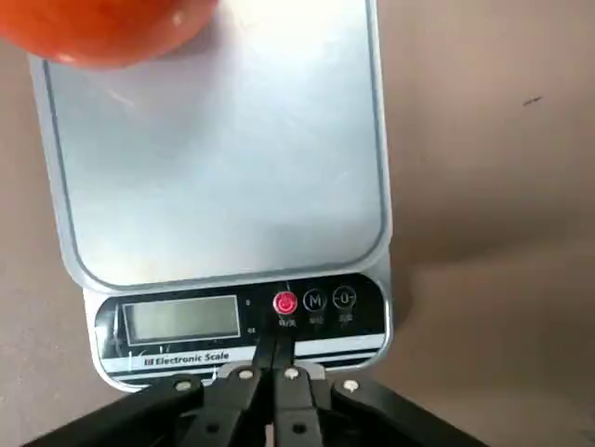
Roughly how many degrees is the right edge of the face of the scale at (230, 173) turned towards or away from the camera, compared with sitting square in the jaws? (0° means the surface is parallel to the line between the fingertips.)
4° away from the camera
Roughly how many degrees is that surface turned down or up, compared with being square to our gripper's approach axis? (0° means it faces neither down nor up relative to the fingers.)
2° up
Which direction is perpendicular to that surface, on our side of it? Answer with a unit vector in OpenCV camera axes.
(0.06, 0.08, -0.99)
